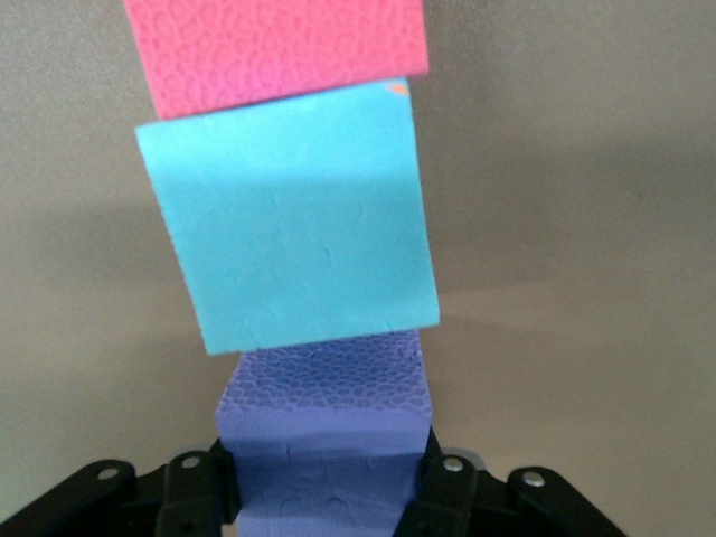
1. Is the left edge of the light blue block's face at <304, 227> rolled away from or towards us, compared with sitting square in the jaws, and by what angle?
Away from us by 1 degree
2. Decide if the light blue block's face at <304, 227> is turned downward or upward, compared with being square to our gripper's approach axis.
Downward
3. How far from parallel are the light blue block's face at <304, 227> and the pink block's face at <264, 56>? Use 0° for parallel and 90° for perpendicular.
2 degrees
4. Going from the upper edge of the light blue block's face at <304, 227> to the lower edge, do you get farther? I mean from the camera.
Yes
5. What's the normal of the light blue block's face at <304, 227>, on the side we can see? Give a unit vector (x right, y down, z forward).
[-0.02, 0.35, -0.94]
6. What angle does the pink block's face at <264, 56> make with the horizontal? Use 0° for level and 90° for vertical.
1 degree
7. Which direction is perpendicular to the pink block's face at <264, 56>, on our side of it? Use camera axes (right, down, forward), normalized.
[-0.04, 0.31, -0.95]
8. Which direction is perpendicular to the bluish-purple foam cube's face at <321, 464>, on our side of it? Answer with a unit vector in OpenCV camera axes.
[-0.05, 0.27, -0.96]
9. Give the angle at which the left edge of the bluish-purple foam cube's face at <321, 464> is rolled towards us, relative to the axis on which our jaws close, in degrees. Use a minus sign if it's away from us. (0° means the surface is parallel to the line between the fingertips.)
-2
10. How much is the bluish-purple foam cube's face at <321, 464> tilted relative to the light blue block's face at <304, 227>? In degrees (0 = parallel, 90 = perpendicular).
5 degrees
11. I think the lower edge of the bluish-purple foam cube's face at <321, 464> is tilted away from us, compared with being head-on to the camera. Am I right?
Yes
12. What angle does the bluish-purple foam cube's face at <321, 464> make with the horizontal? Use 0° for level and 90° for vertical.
3 degrees
